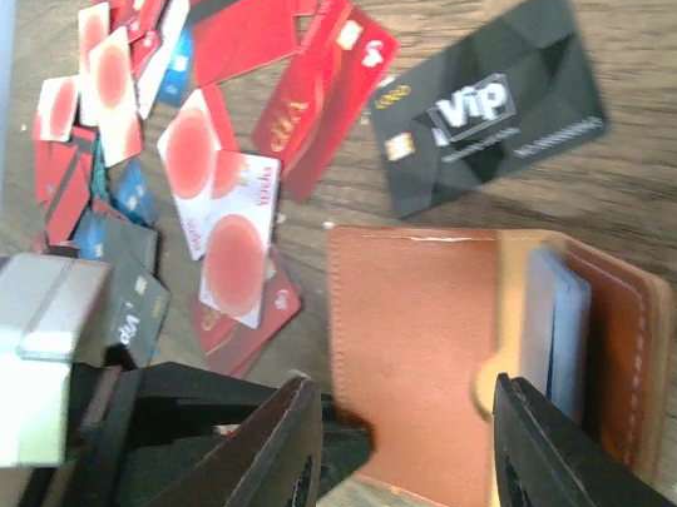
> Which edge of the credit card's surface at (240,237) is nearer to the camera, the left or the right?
the right edge
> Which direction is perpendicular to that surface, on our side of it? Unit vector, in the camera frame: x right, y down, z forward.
x=-0.70, y=0.04, z=-0.72
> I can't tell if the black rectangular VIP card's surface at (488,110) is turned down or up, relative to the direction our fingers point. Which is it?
up
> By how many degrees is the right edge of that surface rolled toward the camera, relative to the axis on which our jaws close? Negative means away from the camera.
36
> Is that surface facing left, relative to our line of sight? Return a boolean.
true
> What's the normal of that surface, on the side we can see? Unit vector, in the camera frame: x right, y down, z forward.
x=-0.69, y=0.03, z=-0.72
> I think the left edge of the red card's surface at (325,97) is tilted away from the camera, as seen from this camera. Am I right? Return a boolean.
true
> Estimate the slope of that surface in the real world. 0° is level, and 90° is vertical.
0 deg
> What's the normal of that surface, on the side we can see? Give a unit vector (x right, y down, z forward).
x=-0.70, y=0.03, z=-0.72
